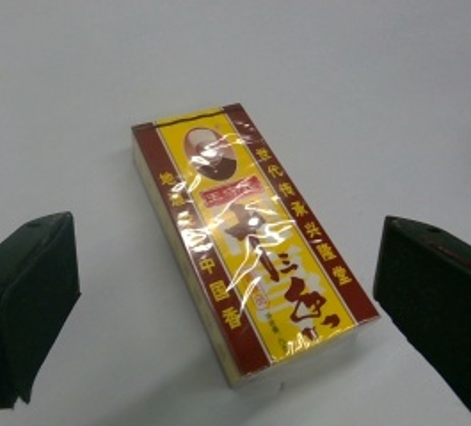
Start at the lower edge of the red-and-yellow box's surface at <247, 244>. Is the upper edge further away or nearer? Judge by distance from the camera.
further away
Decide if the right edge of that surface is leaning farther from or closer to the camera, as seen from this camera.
farther from the camera
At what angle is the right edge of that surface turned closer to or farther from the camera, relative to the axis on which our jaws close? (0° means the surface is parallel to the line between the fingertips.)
farther from the camera by 5°
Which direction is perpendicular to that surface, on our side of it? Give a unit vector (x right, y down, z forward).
(0.19, -0.54, -0.82)
